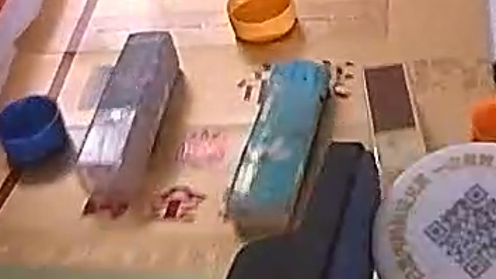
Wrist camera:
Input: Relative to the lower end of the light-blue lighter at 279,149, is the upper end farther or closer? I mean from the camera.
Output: Farther.
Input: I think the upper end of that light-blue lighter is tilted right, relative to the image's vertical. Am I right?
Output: Yep.
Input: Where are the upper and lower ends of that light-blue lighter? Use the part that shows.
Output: 308,57 and 251,241
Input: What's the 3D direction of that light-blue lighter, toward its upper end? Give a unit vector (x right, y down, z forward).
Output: (0.25, -0.70, 0.66)
